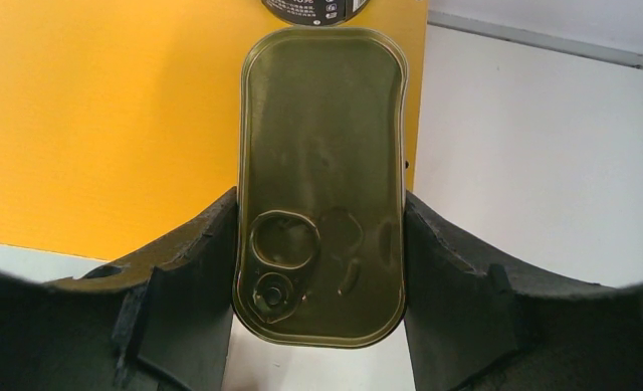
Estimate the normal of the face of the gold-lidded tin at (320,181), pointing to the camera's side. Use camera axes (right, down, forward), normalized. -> (-0.12, -0.02, -0.99)
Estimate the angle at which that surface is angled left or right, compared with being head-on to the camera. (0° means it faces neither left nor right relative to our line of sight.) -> 7 degrees left
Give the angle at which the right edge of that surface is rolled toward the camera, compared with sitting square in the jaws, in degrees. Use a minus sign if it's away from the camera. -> 7
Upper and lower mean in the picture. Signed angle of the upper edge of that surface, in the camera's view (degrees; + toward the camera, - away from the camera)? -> -3
